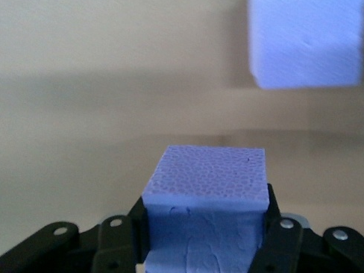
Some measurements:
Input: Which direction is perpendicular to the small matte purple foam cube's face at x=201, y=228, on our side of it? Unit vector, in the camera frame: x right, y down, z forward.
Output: x=-0.19, y=0.31, z=-0.93
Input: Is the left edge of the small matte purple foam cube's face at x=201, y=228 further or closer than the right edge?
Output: Further
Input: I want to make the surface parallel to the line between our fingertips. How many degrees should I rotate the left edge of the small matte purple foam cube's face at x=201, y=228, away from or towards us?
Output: Turn it 2° towards us
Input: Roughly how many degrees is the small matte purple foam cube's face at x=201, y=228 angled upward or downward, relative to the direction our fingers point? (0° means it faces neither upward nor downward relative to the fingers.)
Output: 5° down
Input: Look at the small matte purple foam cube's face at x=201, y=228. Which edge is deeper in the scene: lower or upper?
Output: Lower
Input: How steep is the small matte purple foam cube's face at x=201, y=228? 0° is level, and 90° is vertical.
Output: 6°
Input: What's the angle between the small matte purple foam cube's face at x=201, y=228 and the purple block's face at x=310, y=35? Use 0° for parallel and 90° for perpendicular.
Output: 10°
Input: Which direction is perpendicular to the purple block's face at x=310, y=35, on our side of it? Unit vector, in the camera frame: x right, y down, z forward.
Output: x=-0.10, y=0.45, z=-0.89
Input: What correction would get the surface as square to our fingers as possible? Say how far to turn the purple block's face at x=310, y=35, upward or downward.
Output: Turn it 14° up
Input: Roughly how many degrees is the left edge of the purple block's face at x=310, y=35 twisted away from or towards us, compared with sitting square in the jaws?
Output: 2° towards
